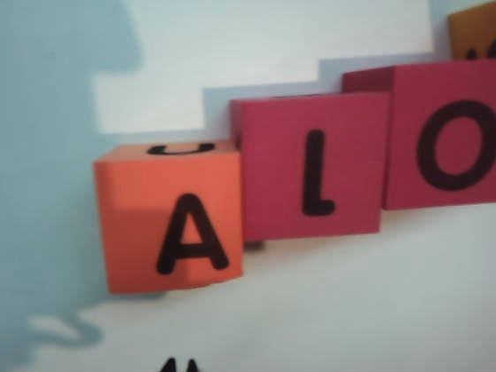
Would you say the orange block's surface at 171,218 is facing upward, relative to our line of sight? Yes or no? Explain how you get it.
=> Normal (right, down, forward): x=0.11, y=0.20, z=-0.97
Result: no
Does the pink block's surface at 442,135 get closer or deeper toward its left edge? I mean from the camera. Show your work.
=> Normal (right, down, forward): x=0.10, y=0.20, z=-0.98
Result: closer
